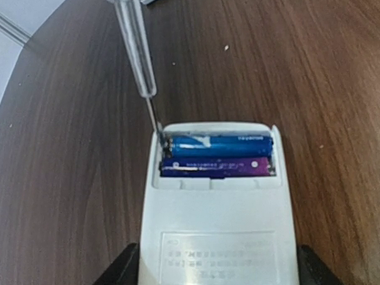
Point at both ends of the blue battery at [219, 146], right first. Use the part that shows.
[271, 146] and [166, 146]
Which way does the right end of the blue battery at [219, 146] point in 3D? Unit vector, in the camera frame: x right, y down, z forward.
x=1.00, y=0.01, z=-0.09
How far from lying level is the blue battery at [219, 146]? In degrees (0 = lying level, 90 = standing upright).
31 degrees
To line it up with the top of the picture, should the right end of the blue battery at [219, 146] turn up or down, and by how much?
0 degrees
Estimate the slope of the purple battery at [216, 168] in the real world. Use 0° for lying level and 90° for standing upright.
32 degrees
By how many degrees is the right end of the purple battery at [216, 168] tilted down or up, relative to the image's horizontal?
0 degrees
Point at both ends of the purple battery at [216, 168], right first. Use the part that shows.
[271, 166] and [160, 167]
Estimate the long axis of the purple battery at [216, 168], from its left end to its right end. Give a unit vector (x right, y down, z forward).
x=1.00, y=0.00, z=-0.08
